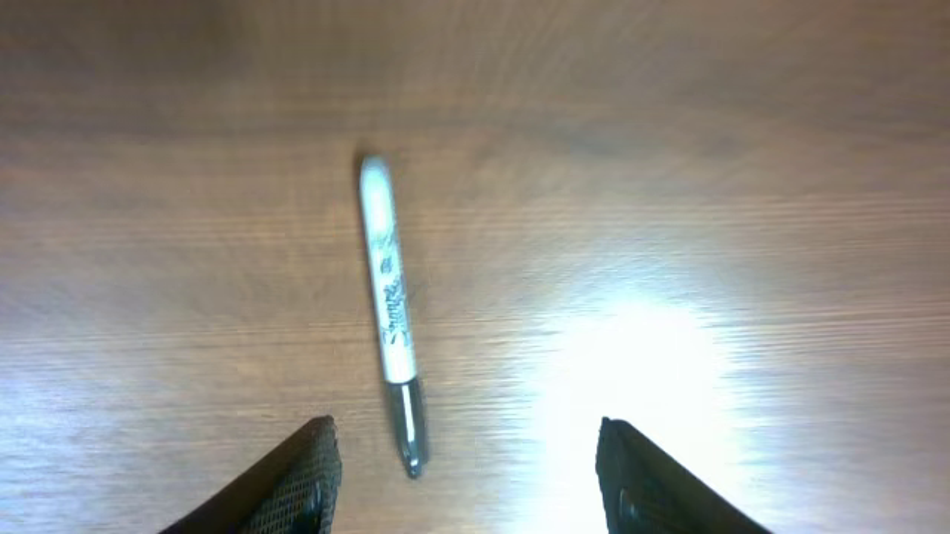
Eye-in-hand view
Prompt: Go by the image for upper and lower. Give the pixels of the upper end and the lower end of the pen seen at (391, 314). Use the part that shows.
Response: (369, 157) and (415, 477)

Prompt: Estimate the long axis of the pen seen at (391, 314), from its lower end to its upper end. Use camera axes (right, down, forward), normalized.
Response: [-0.09, -0.96, -0.25]

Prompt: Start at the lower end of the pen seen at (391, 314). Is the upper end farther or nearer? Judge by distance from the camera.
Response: nearer

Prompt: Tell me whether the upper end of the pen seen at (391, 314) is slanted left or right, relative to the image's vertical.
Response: left

